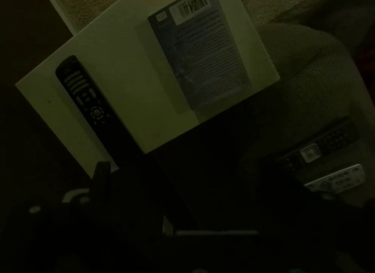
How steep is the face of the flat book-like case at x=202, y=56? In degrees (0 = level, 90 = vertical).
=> 2°
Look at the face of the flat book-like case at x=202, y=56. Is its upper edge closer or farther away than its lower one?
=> closer
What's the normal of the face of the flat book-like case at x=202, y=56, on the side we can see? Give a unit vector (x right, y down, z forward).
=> [0.00, 0.42, -0.91]
